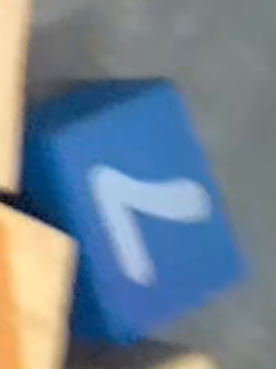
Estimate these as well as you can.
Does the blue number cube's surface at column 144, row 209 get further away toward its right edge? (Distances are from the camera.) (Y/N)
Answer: Y
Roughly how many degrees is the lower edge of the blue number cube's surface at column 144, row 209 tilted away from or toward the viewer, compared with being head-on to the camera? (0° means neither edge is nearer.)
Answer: toward the viewer by 1 degree
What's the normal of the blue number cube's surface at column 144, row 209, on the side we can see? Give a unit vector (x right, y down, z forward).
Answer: x=0.75, y=-0.03, z=-0.66
